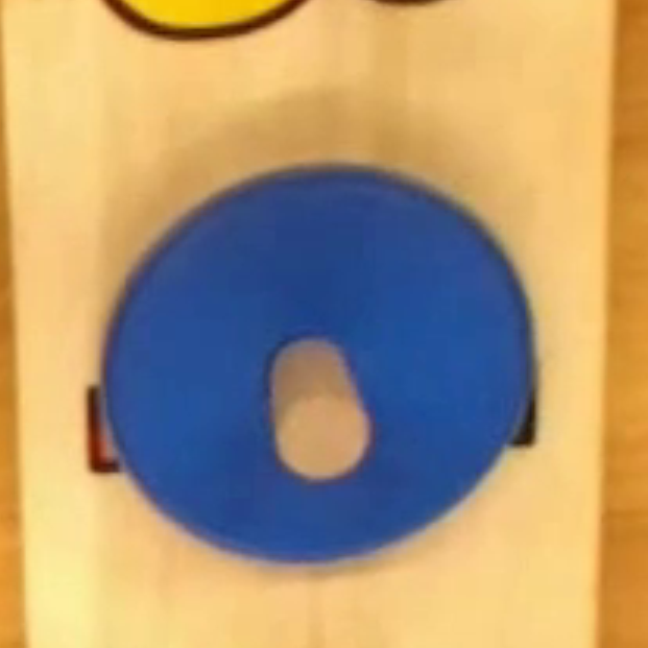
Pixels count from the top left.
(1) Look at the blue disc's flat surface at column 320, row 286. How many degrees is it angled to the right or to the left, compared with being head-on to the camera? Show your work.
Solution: Normal (right, down, forward): (0.03, 0.17, -0.98)
Result: Right by 2°
